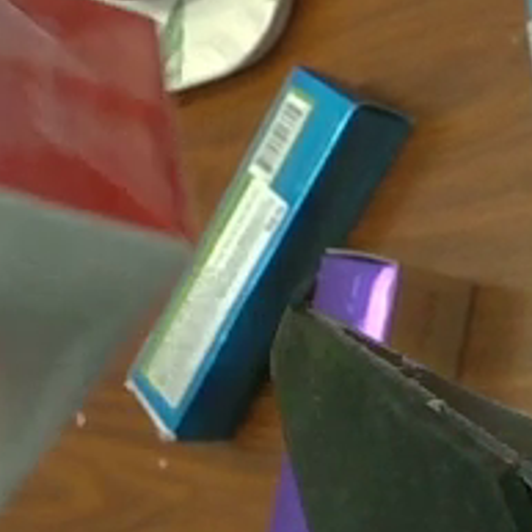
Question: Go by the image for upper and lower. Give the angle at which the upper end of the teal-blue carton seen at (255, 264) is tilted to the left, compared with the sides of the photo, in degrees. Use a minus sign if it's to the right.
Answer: -29

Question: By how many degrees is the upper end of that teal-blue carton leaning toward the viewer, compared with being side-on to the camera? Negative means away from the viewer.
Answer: 16

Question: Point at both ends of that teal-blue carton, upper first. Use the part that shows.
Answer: (352, 91) and (160, 433)

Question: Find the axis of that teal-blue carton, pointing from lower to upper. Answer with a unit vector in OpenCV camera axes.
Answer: [0.47, -0.84, -0.26]

